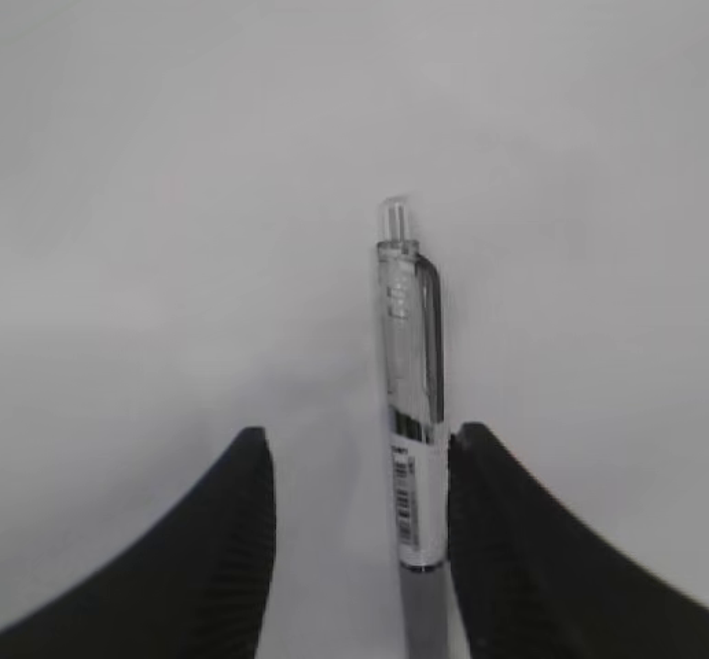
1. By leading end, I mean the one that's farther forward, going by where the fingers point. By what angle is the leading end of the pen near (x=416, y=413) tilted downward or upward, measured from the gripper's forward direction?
upward by 64°
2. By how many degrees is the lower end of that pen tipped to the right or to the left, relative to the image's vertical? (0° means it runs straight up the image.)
to the right by 2°
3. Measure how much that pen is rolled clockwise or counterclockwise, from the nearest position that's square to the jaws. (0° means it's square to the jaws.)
counterclockwise by 2°
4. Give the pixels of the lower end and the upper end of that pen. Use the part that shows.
(x=427, y=658) and (x=407, y=196)
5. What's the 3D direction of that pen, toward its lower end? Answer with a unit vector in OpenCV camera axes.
[0.04, 1.00, 0.02]
